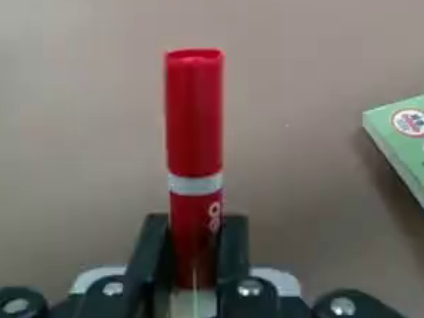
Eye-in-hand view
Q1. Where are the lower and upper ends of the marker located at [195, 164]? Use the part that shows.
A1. [196, 287] and [194, 49]

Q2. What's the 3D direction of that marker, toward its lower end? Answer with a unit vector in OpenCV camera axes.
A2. x=0.00, y=0.92, z=0.39

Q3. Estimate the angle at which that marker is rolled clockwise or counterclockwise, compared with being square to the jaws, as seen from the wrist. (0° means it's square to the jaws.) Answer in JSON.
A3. {"direction": "CW", "degrees": 1}

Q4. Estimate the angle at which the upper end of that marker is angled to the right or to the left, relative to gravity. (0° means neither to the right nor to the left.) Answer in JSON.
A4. {"direction": "right", "degrees": 12}

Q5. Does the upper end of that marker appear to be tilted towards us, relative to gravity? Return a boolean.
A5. False

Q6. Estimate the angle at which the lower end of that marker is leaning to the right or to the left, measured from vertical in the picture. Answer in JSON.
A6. {"direction": "none", "degrees": 0}

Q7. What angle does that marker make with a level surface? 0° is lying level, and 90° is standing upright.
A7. 64°.

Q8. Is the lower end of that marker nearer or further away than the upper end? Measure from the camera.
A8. Further away.

